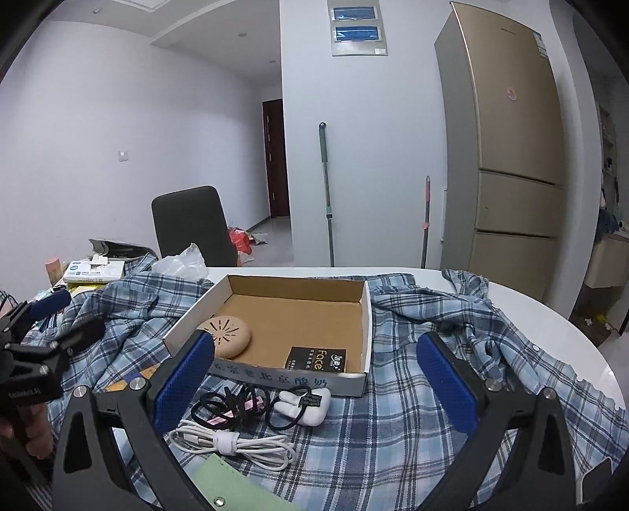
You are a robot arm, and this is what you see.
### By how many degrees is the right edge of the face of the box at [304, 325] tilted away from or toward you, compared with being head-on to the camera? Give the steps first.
Normal (right, down, forward): (-0.04, -0.92, -0.39)
Result: Toward me by 6°

